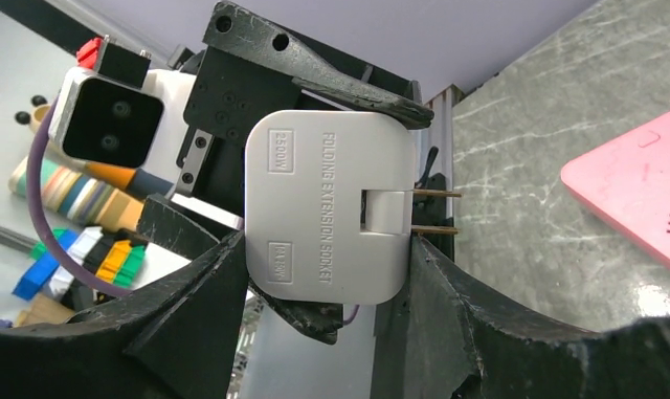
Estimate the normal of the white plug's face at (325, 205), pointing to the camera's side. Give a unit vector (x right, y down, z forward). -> [-0.08, 0.10, -0.99]
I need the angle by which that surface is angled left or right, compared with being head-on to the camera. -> 6 degrees left
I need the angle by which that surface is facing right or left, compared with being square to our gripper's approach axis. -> 4 degrees left
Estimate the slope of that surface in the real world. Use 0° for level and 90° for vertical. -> 67 degrees
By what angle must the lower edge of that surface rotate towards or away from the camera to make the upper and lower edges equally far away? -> turn it 7 degrees towards the camera
